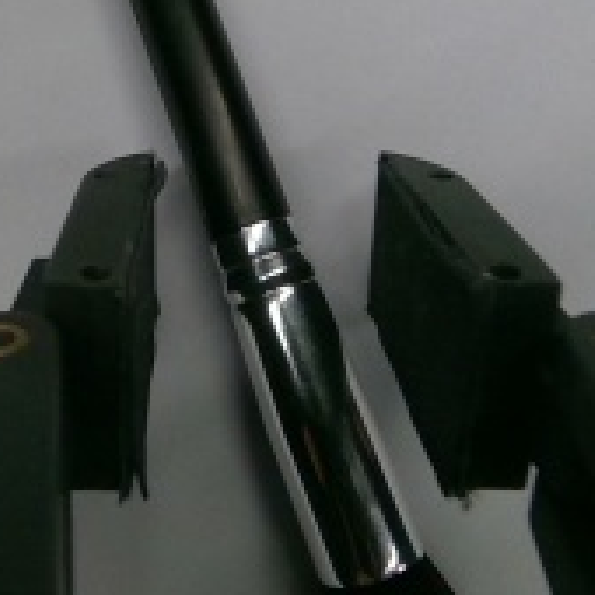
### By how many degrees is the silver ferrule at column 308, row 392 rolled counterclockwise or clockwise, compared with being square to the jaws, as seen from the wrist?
counterclockwise by 21°

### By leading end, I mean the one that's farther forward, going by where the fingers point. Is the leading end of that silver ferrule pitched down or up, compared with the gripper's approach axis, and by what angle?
up by 56°

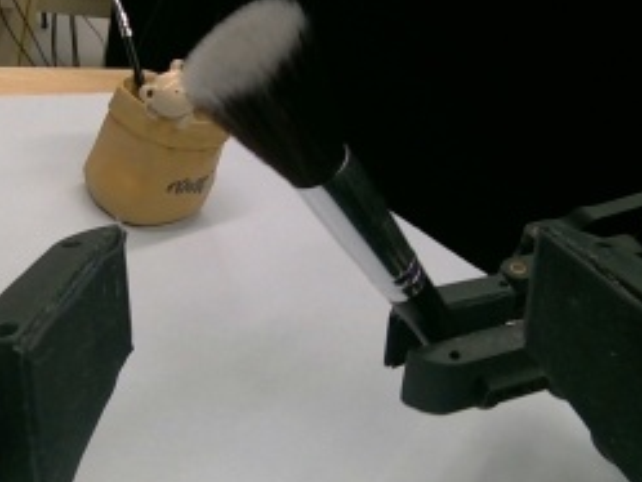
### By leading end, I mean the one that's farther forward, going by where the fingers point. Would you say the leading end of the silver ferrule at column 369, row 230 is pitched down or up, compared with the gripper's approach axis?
down

